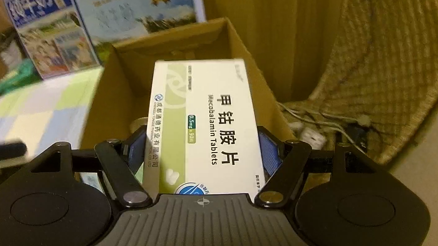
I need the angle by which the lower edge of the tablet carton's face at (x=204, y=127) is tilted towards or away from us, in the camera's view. towards by 28 deg
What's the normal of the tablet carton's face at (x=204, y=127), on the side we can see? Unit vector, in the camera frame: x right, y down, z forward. [0.04, -0.49, -0.87]
